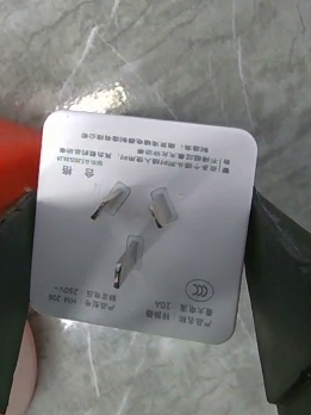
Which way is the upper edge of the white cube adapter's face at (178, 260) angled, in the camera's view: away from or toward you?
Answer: Toward.
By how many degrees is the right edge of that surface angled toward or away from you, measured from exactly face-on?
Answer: Toward by 6 deg.
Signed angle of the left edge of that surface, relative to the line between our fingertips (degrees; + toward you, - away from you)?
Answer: -7
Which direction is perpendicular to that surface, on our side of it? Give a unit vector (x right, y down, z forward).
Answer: x=-0.14, y=0.13, z=-0.98
